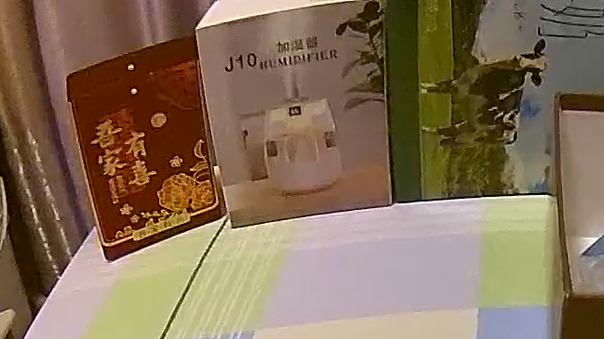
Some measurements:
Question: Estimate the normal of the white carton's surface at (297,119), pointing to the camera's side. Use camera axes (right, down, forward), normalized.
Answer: (-0.10, 0.43, -0.90)

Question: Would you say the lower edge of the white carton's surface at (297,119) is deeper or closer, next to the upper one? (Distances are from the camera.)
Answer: deeper

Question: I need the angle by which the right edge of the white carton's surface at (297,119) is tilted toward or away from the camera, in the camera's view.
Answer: toward by 7°

